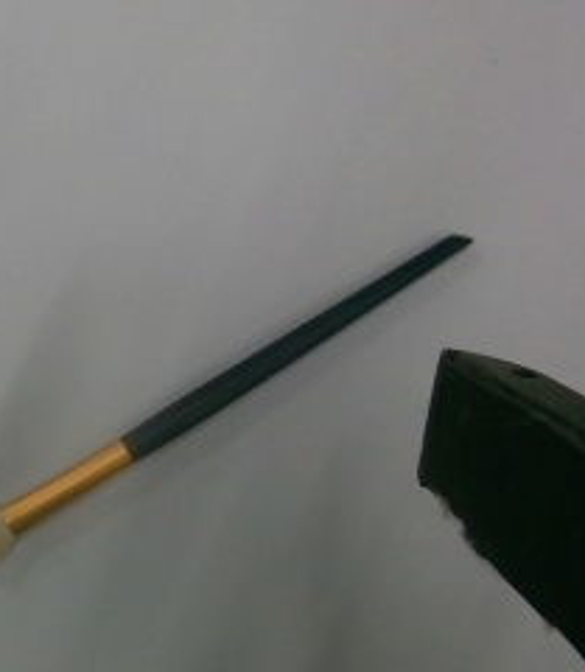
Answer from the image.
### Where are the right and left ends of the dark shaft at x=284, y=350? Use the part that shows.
x=465, y=235 and x=127, y=448

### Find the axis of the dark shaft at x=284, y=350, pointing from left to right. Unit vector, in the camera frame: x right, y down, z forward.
[0.79, -0.52, 0.33]

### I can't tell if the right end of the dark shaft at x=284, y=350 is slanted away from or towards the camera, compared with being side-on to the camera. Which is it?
Away from the camera

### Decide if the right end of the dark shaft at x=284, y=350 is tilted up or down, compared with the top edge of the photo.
Up

